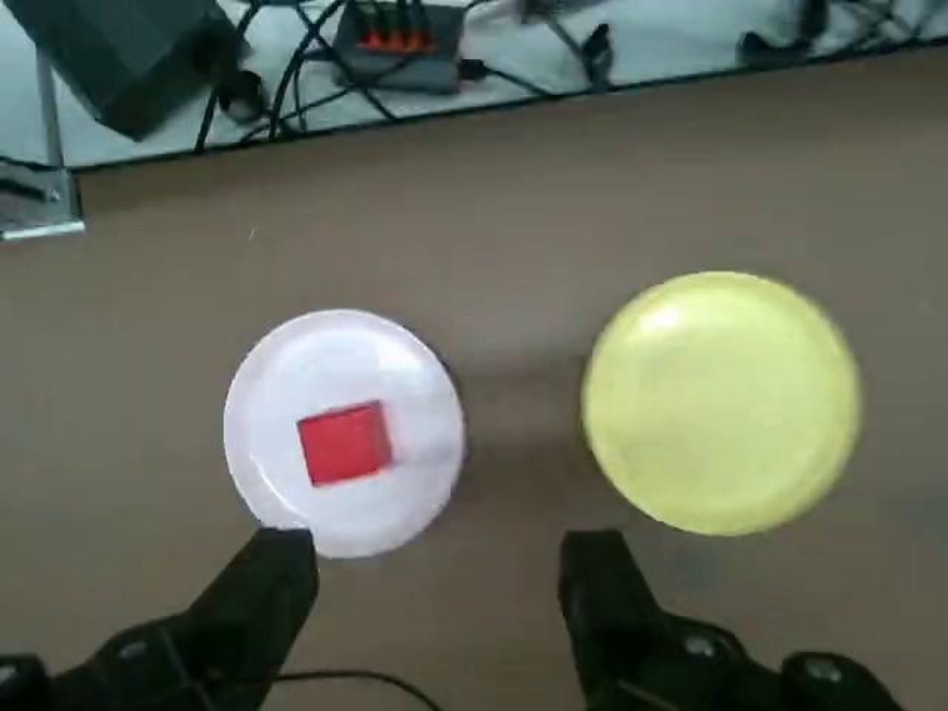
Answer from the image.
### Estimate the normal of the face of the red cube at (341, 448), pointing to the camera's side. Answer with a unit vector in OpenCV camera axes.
[-0.02, 0.11, -0.99]

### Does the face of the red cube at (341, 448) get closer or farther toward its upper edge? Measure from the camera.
Closer

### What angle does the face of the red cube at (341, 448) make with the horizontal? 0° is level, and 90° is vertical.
8 deg

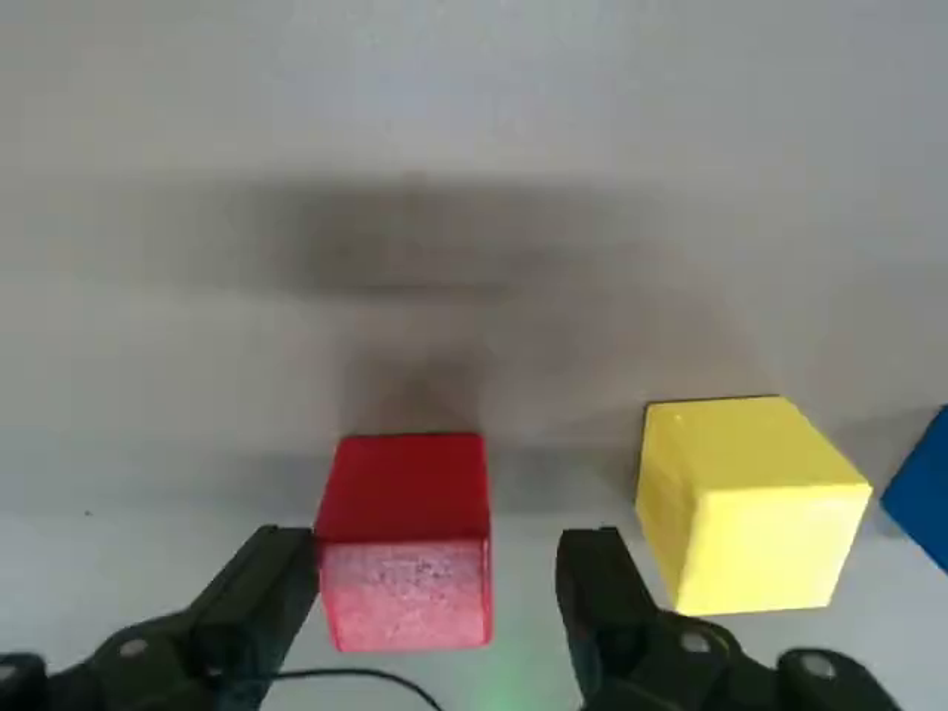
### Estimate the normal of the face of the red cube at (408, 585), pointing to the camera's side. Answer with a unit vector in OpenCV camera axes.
[0.04, 0.40, -0.92]

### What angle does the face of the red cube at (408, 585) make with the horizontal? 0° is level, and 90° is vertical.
3 deg

